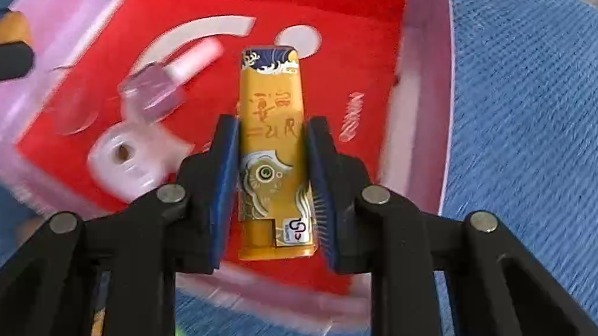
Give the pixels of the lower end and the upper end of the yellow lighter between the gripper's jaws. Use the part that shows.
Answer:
(282, 258) and (264, 47)
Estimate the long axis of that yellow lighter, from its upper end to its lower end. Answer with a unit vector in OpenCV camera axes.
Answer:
[0.11, 0.98, -0.19]
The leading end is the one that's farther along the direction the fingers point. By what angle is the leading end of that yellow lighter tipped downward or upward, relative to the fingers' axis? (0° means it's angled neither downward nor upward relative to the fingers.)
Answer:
upward by 43°
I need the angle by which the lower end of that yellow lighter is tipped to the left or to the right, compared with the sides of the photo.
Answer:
to the right by 5°
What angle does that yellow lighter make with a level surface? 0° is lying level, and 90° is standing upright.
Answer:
10°
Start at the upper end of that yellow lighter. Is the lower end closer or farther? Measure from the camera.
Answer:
closer
